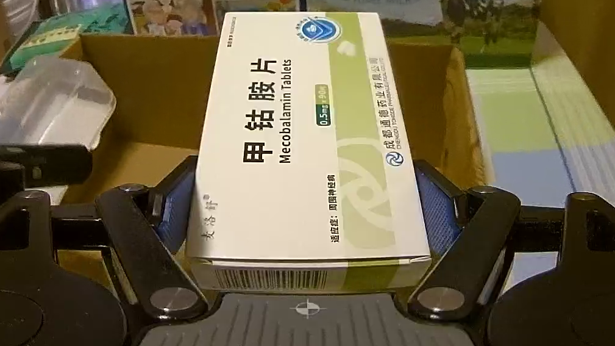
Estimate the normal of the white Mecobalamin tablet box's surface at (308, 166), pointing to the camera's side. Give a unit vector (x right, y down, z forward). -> [0.01, -0.57, -0.82]
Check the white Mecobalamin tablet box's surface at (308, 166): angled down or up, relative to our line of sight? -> Up
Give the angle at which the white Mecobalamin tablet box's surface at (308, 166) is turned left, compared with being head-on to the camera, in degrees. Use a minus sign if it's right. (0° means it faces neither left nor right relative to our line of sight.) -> -1
